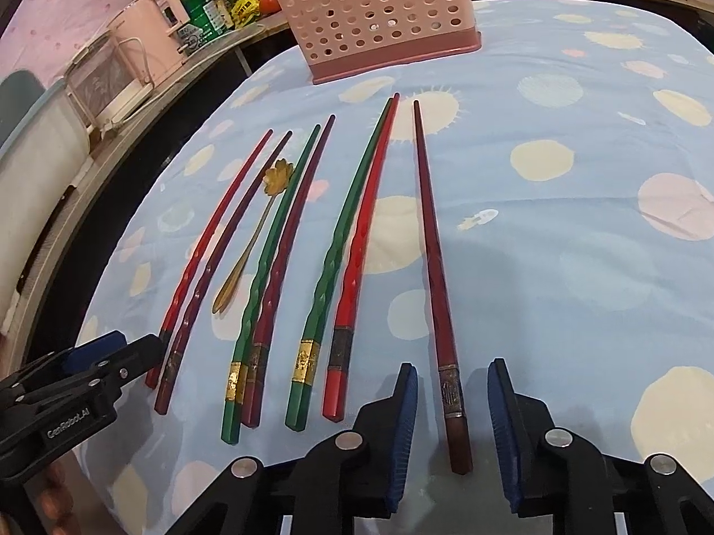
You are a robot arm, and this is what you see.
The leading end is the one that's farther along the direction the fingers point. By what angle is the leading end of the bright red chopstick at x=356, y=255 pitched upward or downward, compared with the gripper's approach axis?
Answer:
up by 45 degrees
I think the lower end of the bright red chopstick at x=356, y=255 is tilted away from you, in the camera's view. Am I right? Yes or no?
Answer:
no
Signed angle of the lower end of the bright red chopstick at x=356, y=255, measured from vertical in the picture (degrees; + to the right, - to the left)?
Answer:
-11
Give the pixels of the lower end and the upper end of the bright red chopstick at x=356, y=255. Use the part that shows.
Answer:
x=332, y=421 and x=397, y=93
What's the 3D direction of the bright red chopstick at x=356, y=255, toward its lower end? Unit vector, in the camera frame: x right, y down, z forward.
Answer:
x=-0.15, y=0.83, z=-0.53
